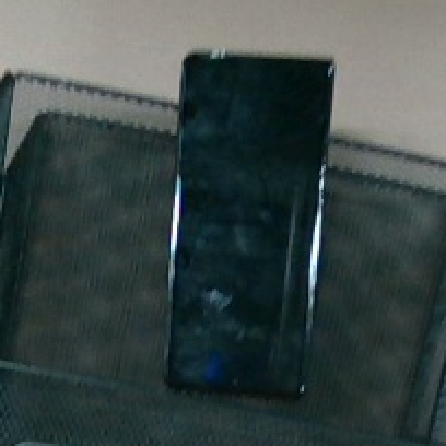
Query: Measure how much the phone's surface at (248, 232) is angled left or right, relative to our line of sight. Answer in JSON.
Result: {"direction": "right", "degrees": 3}
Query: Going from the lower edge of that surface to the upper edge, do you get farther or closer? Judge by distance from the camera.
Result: farther
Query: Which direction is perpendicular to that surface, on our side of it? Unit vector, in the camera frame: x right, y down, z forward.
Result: x=0.02, y=-0.18, z=-0.98
